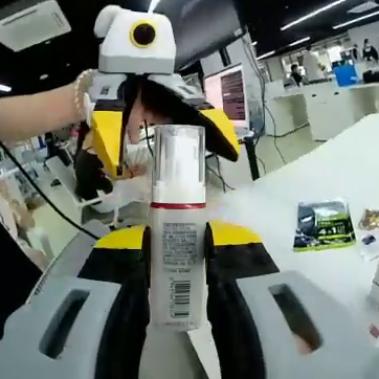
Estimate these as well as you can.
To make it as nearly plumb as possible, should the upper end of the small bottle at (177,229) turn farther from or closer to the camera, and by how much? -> turn it closer to the camera by 11 degrees
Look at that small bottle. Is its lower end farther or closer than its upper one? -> farther
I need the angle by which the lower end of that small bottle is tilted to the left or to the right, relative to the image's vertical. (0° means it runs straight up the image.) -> left by 1 degree
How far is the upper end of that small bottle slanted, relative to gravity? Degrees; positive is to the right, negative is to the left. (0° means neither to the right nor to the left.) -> 19
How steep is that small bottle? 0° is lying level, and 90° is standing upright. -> 68 degrees
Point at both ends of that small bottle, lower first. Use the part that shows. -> (175,330) and (179,125)
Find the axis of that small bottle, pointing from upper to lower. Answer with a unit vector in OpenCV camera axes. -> (-0.02, 0.99, 0.14)
